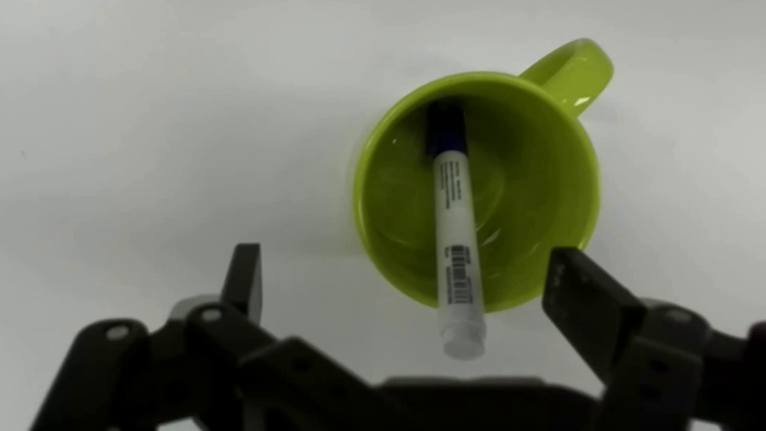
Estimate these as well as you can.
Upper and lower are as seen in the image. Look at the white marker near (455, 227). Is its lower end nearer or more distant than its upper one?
nearer
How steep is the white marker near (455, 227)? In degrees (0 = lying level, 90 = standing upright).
53 degrees
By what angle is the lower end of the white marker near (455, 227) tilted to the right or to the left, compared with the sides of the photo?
5 degrees right
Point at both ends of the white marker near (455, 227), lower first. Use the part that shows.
(465, 359) and (444, 100)
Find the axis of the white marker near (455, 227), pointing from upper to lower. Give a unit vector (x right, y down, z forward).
x=-0.04, y=0.69, z=-0.72
